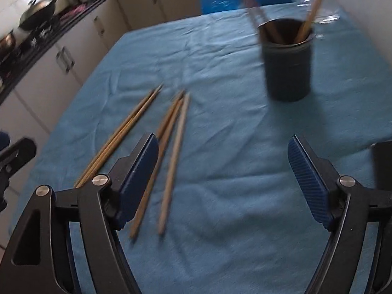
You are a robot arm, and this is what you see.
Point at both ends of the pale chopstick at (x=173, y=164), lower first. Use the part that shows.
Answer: (x=160, y=235) and (x=188, y=93)
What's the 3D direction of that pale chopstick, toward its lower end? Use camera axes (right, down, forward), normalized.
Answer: x=-0.13, y=0.84, z=-0.54
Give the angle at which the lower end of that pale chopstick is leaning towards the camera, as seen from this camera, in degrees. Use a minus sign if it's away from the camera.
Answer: 30
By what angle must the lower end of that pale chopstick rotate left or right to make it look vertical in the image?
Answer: turn it right by 11°
